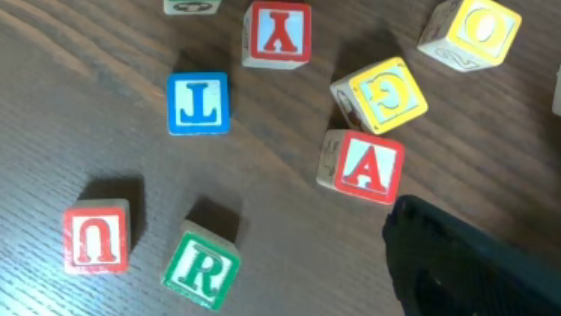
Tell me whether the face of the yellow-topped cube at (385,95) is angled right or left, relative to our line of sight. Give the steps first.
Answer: Normal (right, down, forward): (0.22, 0.06, -0.97)
Result: right
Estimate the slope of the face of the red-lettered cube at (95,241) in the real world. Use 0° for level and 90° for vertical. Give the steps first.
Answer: Normal (right, down, forward): (0.21, 0.04, -0.98)
Up: (0.22, 0.05, -0.97)
Result: 1 degree
